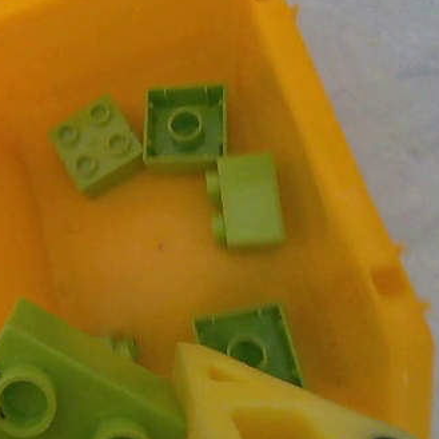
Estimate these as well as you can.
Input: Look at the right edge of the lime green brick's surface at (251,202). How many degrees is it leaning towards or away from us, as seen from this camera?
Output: away by 3°
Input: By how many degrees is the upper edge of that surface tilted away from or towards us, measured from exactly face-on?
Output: away by 11°
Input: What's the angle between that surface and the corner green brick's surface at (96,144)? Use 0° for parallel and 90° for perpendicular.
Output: 2°
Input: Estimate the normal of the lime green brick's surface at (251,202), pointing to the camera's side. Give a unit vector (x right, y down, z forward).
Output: x=0.00, y=-0.16, z=-0.99
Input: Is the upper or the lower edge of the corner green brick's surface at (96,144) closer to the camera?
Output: lower
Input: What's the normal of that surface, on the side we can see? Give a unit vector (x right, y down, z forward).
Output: x=-0.03, y=-0.14, z=-0.99
